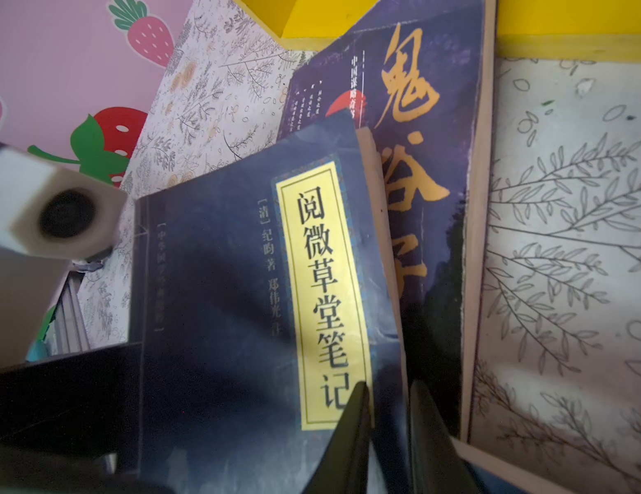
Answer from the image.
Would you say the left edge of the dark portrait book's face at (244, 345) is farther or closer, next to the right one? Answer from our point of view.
Farther

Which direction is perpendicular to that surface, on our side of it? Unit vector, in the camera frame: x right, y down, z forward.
(-0.56, -0.10, -0.83)

